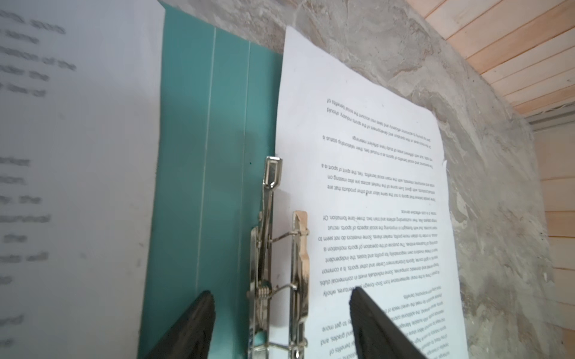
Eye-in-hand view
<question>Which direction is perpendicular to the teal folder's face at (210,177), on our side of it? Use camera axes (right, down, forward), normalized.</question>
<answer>[0.50, -0.14, -0.85]</answer>
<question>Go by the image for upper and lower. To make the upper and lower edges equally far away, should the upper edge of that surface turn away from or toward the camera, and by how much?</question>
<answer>turn it 9° toward the camera</answer>
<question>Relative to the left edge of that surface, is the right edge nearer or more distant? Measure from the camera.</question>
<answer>more distant</answer>
